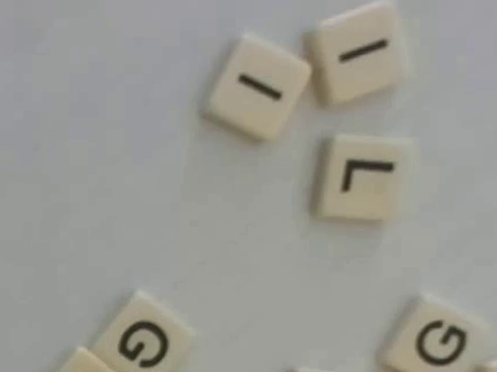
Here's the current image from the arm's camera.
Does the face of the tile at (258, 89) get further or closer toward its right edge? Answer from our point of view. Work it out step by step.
Normal (right, down, forward): [0.37, -0.05, -0.93]
Result: Further

